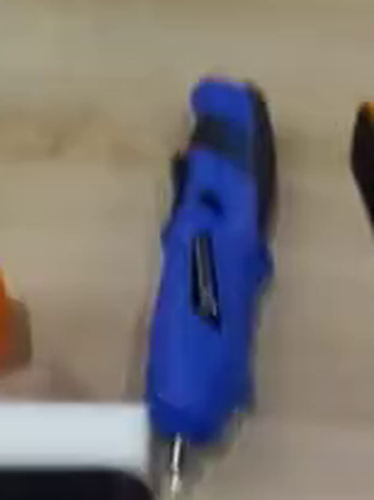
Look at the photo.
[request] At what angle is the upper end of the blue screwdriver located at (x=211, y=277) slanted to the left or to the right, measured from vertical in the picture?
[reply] 9° right
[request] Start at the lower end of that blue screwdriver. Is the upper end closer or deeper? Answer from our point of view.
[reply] deeper
